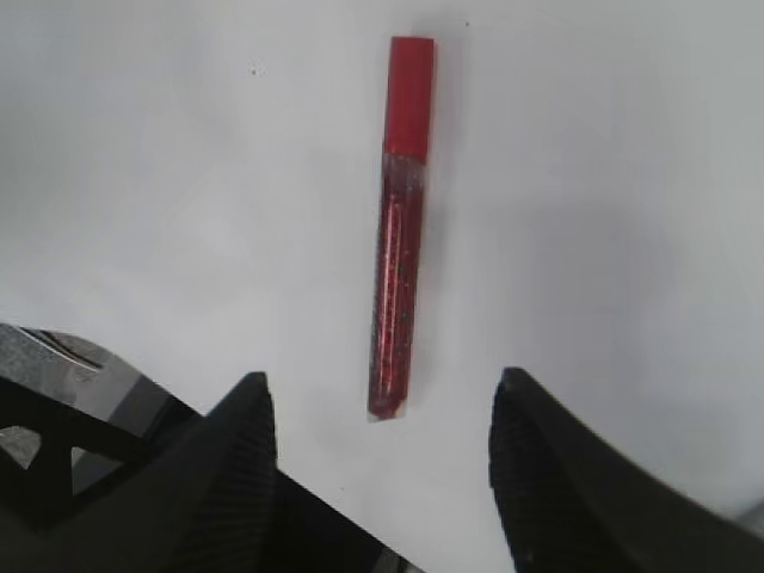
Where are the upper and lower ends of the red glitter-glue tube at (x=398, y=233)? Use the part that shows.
(x=413, y=37) and (x=384, y=420)
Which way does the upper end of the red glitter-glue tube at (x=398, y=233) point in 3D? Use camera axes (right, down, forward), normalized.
[0.06, -0.92, -0.38]
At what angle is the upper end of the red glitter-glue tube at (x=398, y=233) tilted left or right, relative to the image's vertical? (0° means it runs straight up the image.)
right by 4°
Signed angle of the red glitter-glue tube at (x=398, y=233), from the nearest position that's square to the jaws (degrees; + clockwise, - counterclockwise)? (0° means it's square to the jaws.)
3
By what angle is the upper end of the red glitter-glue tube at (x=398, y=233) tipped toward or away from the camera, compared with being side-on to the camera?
toward the camera by 19°
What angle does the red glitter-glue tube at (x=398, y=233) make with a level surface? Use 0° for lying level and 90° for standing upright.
1°
